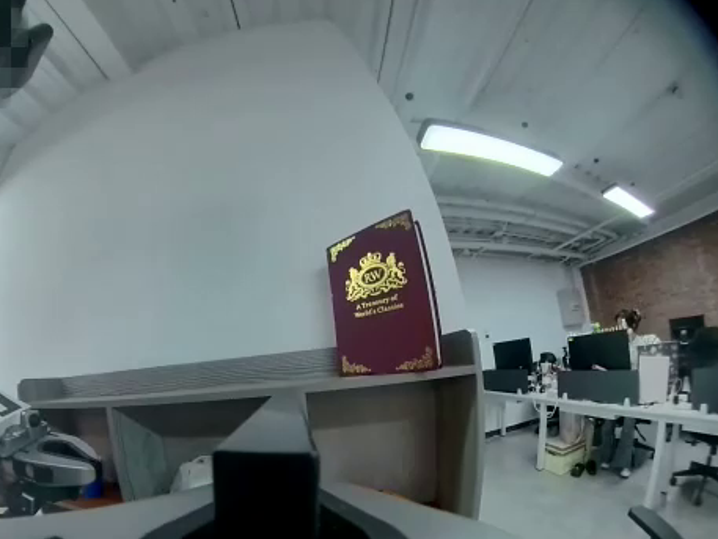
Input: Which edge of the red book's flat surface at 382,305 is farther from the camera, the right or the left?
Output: the left edge
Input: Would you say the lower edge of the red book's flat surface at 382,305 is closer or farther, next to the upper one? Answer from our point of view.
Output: closer
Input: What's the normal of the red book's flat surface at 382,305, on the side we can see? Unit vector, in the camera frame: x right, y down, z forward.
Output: x=-0.53, y=-0.25, z=-0.81
